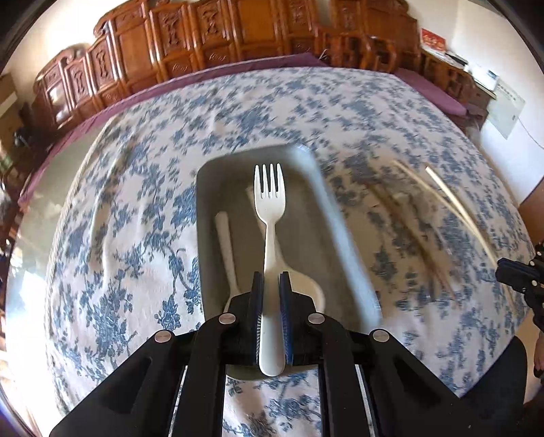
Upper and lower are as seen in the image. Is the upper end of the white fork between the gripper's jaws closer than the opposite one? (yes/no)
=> No.
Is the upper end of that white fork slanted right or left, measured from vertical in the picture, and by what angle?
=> 1° left.
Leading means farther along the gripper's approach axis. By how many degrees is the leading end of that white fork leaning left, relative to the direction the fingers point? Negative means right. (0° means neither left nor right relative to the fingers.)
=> 1
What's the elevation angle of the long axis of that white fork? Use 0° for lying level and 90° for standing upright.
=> 9°.
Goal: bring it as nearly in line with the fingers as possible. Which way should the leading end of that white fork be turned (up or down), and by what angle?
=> Turn it 35° down.
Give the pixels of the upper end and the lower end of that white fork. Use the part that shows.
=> column 269, row 164 and column 273, row 376
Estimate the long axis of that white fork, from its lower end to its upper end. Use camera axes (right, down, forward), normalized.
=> [-0.02, -0.75, 0.66]
